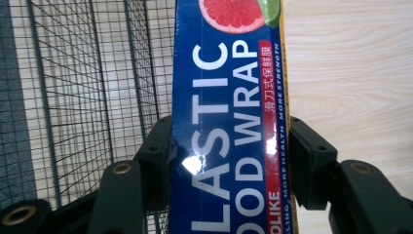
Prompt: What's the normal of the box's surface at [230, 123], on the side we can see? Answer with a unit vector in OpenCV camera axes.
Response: [-0.10, -0.18, -0.98]

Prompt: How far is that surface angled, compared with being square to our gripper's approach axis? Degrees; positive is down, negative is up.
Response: -29

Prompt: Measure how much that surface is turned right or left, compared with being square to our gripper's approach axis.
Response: left by 6°

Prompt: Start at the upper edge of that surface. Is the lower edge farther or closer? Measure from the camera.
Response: closer

